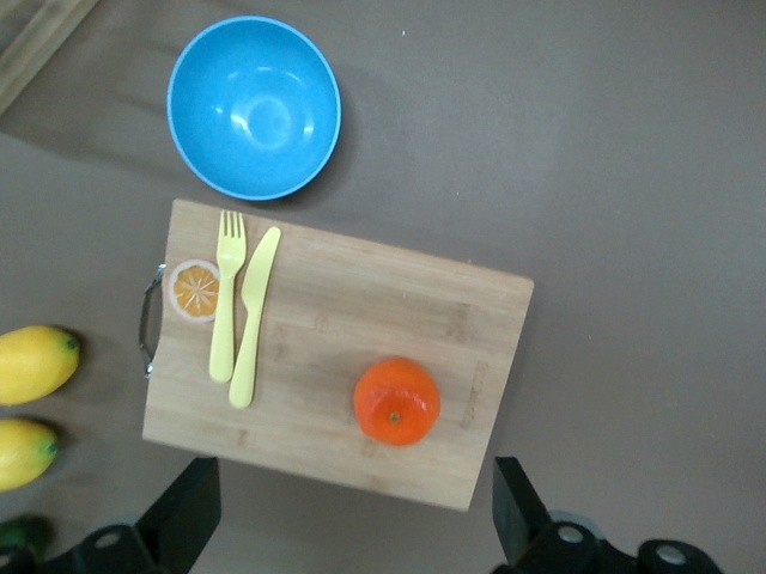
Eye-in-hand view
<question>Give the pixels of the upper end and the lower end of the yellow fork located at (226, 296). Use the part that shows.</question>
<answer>(234, 211) and (219, 382)</answer>
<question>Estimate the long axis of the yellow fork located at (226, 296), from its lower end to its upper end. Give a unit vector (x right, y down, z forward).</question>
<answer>x=0.15, y=-0.97, z=-0.18</answer>
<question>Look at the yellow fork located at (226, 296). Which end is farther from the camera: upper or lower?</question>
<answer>Lower</answer>
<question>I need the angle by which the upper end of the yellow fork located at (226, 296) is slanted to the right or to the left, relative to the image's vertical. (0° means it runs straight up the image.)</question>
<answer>5 degrees right</answer>
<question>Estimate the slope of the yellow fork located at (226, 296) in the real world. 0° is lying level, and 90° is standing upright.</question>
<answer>1 degree</answer>
